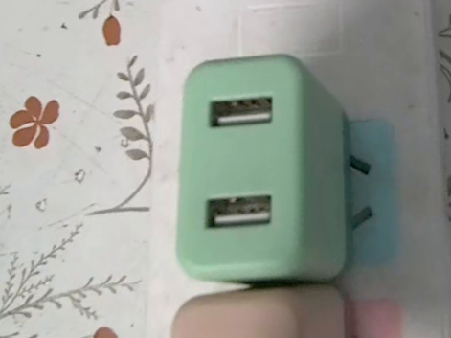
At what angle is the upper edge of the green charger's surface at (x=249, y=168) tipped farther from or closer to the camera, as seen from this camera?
9° farther
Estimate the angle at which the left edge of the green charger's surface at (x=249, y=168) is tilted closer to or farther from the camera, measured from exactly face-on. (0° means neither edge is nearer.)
19° farther
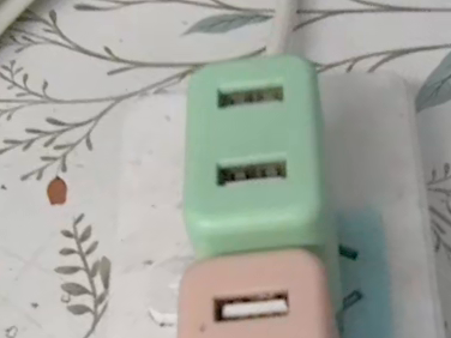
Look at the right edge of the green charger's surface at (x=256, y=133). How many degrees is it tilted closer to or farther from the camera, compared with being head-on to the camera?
12° closer
